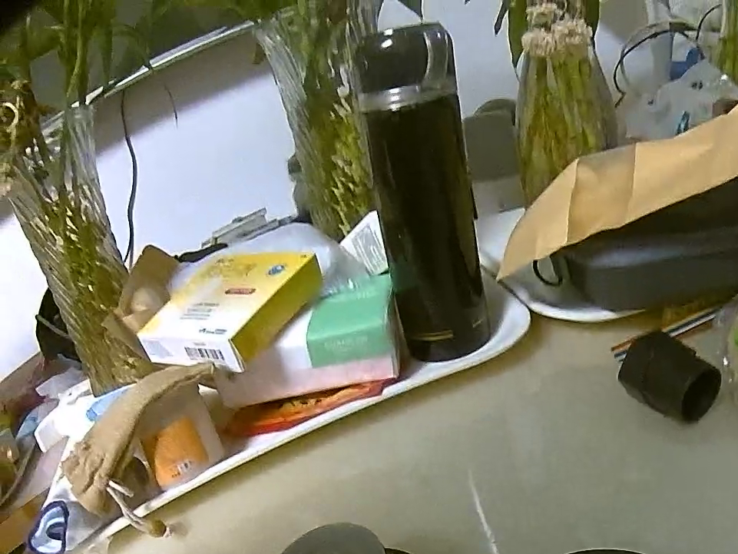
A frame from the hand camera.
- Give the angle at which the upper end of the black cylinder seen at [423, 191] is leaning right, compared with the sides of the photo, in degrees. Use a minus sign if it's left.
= -9
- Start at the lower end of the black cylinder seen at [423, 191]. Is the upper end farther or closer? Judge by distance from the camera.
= Closer
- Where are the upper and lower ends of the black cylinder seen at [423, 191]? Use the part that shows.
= [401, 27] and [455, 358]
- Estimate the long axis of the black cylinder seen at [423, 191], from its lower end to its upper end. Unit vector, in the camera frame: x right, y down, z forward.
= [-0.26, -0.91, -0.34]
